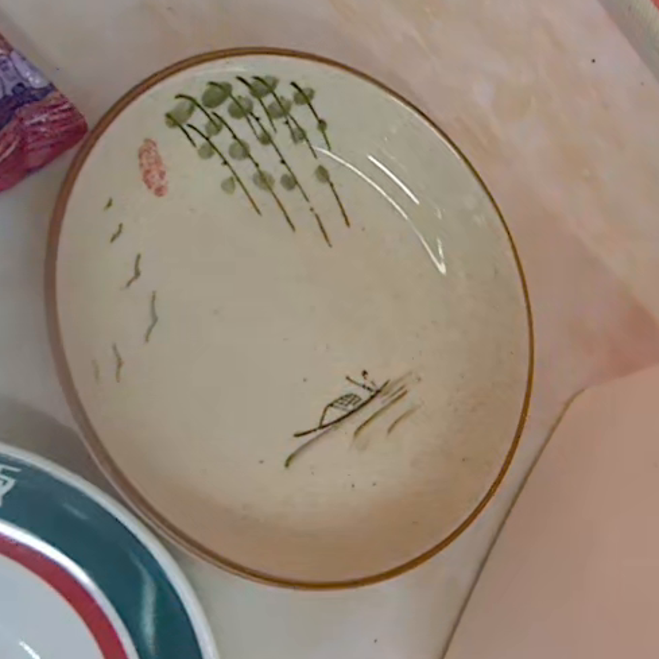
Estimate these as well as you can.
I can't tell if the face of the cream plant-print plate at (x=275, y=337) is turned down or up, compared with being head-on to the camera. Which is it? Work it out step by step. Normal (right, down, forward): (0.47, -0.20, -0.86)
Result: Up
